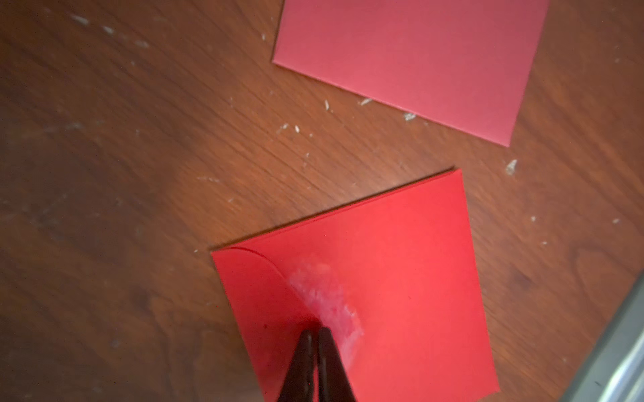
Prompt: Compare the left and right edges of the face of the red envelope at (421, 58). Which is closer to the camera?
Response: left

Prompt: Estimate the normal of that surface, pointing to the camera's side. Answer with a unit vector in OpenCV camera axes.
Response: [0.19, 0.08, -0.98]

